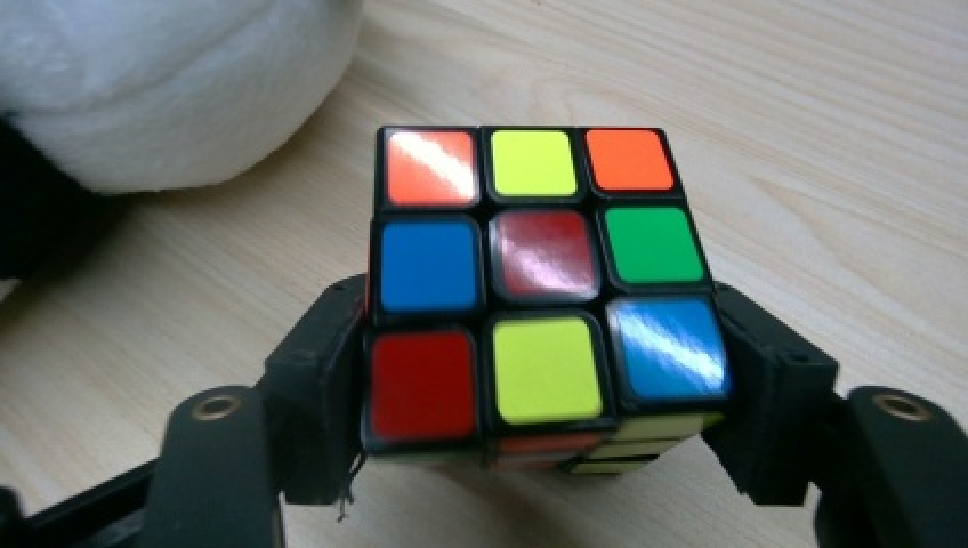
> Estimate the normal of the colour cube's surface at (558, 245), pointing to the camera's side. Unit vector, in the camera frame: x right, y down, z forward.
x=0.05, y=-0.44, z=-0.90
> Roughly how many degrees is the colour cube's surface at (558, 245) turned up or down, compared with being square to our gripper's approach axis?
up by 44°
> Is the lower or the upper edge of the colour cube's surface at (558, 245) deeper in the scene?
the upper edge
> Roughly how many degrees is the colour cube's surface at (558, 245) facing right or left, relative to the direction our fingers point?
right by 4°
